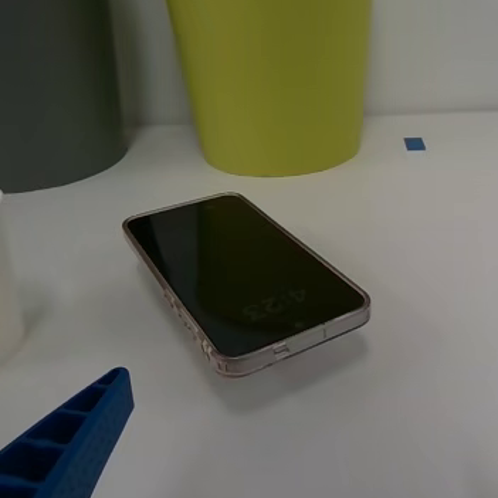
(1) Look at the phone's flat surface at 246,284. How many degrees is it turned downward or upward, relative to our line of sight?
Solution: 57 degrees upward
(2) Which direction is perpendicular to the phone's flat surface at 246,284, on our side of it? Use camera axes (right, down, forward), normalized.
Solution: (-0.10, -0.87, -0.49)
